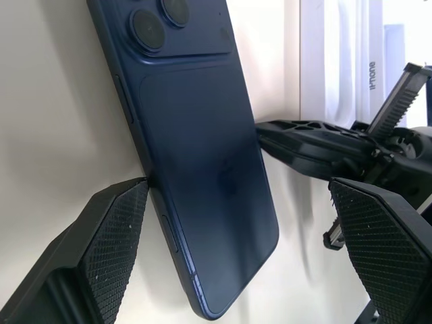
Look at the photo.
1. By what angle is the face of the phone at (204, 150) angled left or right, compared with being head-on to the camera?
46° right
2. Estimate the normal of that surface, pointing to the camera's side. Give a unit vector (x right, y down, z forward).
(0.75, -0.02, -0.66)
